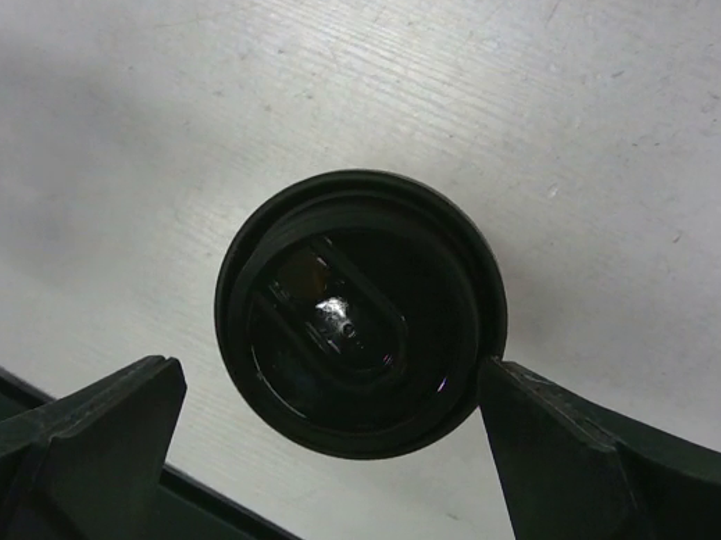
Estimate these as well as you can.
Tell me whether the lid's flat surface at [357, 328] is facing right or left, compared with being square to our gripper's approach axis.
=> left
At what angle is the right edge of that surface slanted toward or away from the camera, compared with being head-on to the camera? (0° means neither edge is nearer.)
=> 4° toward the camera
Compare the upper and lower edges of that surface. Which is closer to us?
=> the upper edge
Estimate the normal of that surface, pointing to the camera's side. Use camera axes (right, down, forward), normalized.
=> (-0.06, 0.22, -0.97)
